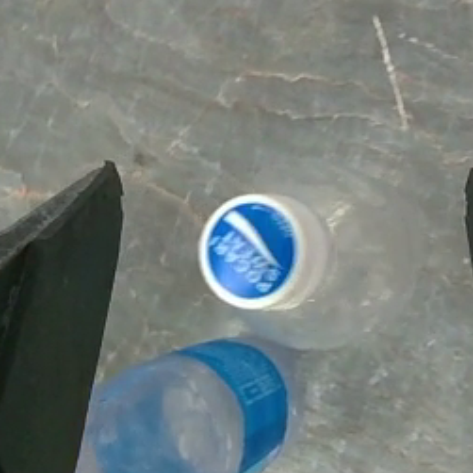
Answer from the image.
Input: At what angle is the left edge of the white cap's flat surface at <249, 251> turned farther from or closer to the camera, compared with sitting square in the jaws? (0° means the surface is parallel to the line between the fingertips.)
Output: Farther by 15 degrees.
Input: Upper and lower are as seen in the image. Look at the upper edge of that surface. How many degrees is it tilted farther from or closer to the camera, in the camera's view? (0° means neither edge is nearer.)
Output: Farther by 1 degree.
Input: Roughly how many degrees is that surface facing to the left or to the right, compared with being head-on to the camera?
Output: Left by 19 degrees.
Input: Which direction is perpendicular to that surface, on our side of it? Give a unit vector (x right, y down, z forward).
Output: [-0.34, -0.03, -0.94]
